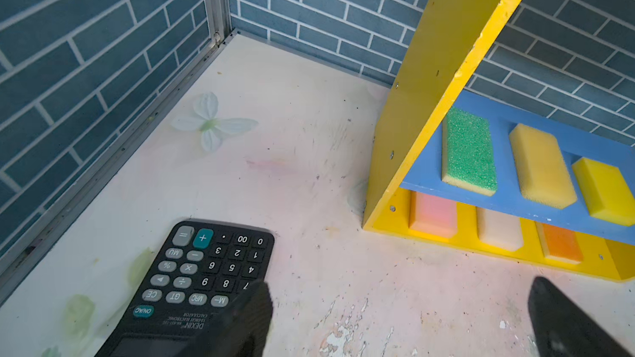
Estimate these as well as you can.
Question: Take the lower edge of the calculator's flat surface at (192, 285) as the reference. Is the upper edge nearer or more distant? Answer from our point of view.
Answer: more distant

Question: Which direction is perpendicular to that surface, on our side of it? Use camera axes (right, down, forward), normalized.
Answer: (0.13, -0.59, -0.80)

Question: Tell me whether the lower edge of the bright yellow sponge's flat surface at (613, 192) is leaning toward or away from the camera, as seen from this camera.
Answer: toward

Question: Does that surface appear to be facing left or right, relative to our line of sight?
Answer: right

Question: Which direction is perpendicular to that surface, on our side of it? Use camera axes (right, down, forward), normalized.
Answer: (0.09, -0.46, -0.88)

